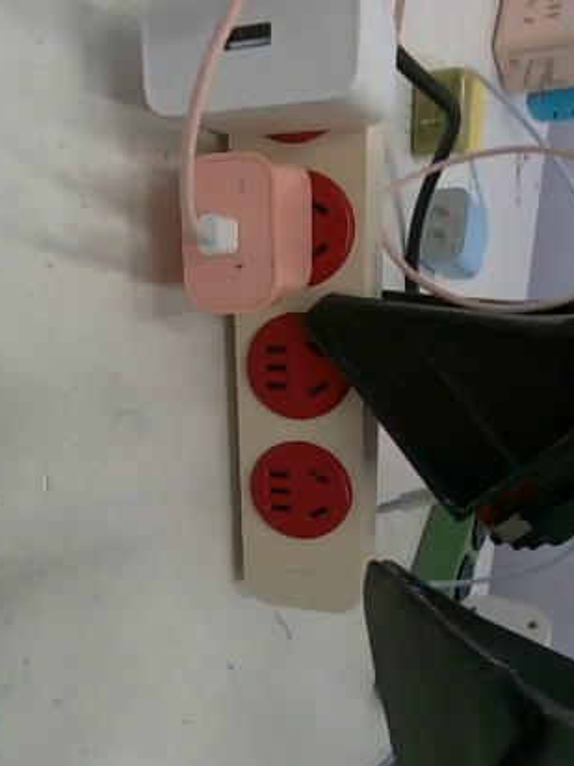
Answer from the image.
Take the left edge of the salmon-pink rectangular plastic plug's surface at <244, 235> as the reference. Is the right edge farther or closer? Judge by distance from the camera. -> Closer
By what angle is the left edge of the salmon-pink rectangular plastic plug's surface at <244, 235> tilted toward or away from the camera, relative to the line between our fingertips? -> Away from the camera by 18 degrees
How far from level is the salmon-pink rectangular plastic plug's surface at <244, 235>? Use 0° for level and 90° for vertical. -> 73 degrees
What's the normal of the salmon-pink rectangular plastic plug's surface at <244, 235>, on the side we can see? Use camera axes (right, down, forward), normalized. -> x=-0.19, y=0.25, z=-0.95
